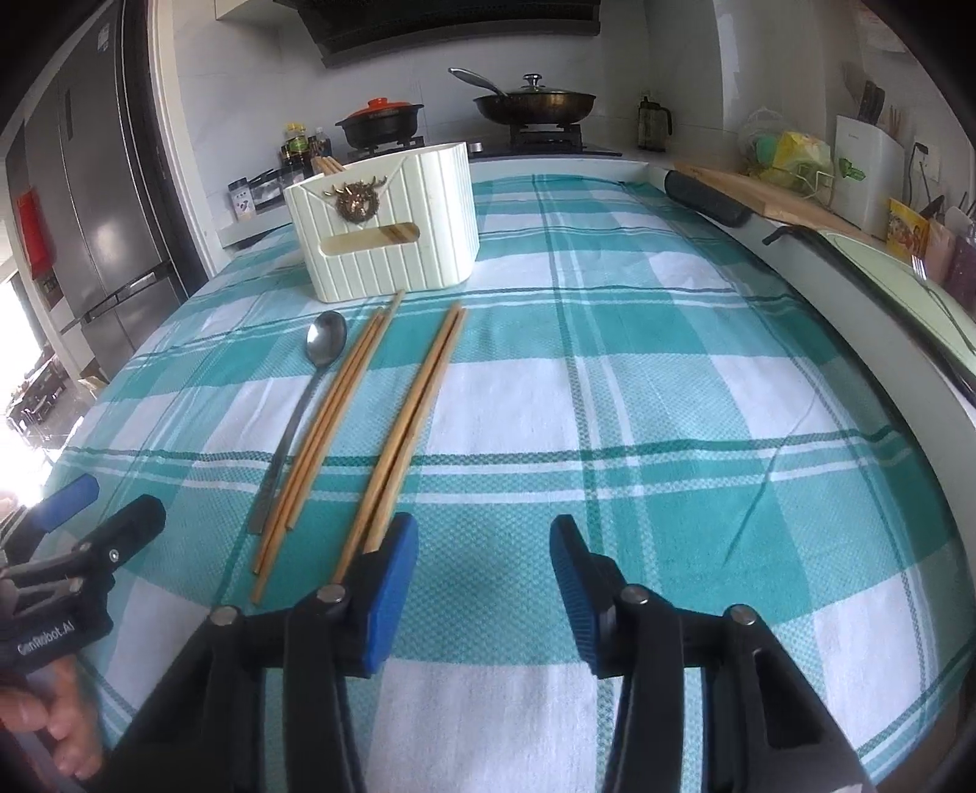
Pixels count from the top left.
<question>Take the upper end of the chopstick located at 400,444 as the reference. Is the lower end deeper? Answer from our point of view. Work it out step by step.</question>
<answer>Ends: lower 345,586; upper 463,305
Axis, upper to lower (right, down, forward): x=-0.18, y=0.67, z=-0.72
Result: No</answer>
